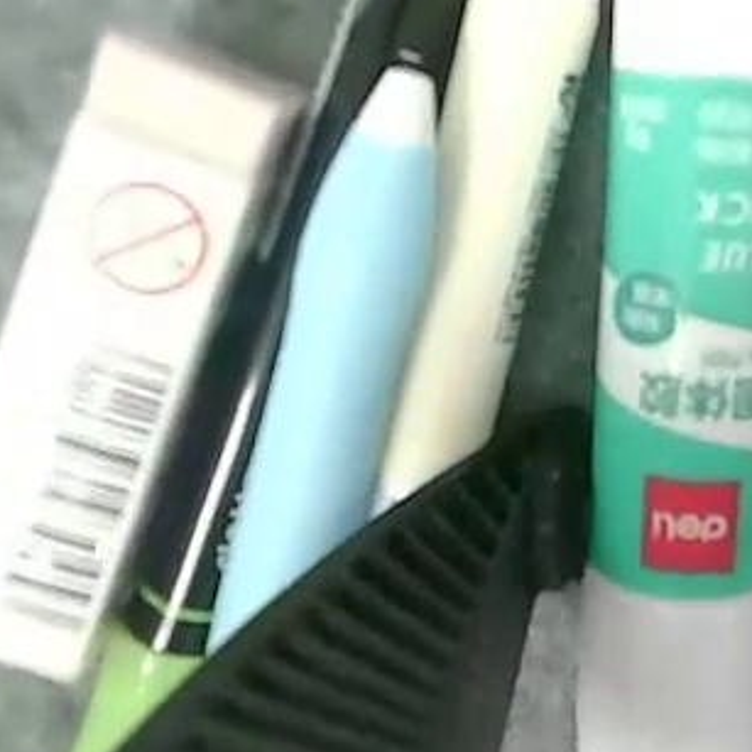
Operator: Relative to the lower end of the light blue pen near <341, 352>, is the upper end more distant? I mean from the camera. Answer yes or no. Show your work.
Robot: Ends: upper <414, 71>; lower <260, 655>
Axis, lower to upper (right, down, forward): x=0.23, y=-0.92, z=-0.31
Result: No.
